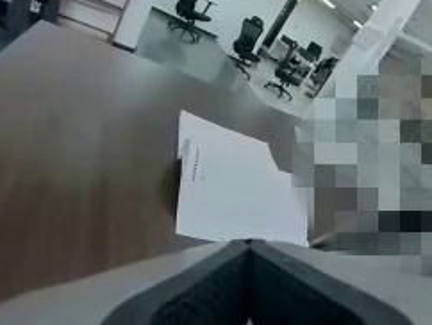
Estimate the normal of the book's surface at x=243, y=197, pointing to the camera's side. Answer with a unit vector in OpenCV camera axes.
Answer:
(0.45, -0.36, -0.82)
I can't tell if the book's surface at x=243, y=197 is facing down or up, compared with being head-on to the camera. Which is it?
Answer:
up
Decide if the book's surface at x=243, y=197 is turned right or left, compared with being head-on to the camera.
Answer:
right
